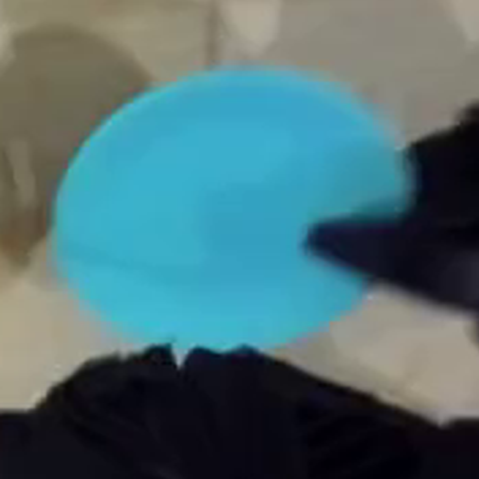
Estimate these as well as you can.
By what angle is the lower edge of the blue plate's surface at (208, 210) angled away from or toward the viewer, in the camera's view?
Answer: Away by 30 degrees.
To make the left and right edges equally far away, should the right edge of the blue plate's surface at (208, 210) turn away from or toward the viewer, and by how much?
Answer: Turn it toward the viewer by 6 degrees.
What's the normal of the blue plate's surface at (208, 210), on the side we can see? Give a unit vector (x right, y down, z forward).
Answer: (0.11, 0.52, -0.85)
